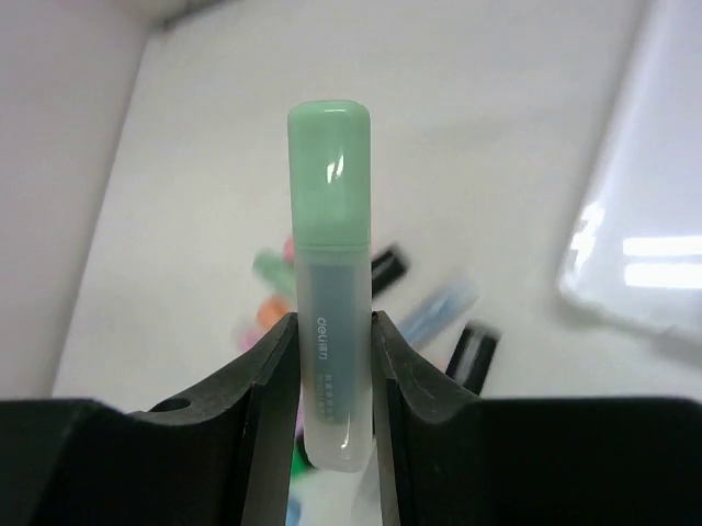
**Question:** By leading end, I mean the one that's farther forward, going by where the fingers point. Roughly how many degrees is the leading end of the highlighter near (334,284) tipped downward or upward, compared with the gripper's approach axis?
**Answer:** 55° upward

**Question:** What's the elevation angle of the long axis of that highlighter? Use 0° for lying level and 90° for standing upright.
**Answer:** 27°

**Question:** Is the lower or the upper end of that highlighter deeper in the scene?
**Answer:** The lower end

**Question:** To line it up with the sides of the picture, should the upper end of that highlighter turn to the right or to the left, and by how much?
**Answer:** Turn it 1° to the right

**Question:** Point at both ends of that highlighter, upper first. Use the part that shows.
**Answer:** (331,101) and (337,472)

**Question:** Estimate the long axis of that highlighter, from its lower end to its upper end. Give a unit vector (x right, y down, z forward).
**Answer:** x=-0.01, y=-0.97, z=-0.25

